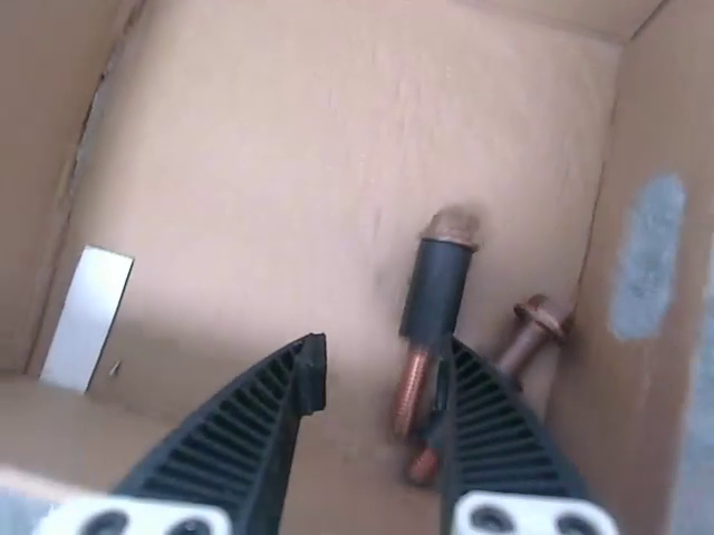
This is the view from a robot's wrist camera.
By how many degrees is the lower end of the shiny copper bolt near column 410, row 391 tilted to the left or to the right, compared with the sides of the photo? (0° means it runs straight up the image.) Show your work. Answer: Ends: lower column 398, row 438; upper column 420, row 346
Result: To the left by 14°.
